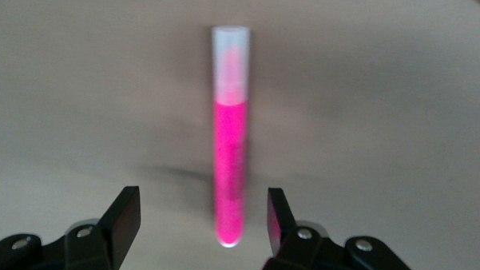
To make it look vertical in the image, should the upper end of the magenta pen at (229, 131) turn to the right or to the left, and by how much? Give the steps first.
Ends: upper (230, 26); lower (227, 246)
Result: turn it 1° left
